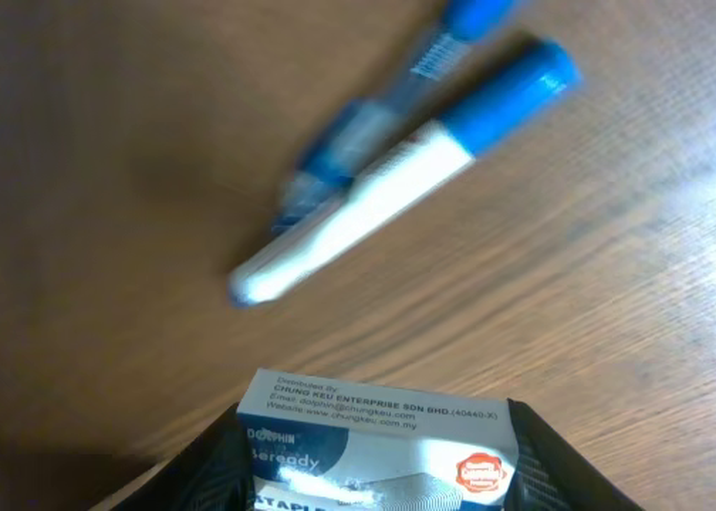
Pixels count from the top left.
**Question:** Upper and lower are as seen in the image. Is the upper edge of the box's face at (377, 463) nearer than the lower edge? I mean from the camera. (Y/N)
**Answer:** Y

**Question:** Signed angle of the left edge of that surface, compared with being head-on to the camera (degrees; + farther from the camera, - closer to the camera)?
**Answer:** 8

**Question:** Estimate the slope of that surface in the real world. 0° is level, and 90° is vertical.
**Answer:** 4 degrees

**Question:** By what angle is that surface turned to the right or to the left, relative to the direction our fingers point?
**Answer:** 5 degrees left

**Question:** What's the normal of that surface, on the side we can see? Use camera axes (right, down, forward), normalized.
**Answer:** [-0.13, 0.36, -0.92]

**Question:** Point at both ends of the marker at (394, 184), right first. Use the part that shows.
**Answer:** (570, 58) and (233, 300)

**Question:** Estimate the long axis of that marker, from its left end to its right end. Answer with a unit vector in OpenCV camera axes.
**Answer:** [0.76, -0.52, -0.38]

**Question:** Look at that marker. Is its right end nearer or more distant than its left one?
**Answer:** nearer

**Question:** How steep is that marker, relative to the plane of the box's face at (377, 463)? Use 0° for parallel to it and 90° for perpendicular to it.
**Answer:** 4 degrees

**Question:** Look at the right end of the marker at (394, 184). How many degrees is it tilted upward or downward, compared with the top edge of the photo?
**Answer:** 36 degrees up

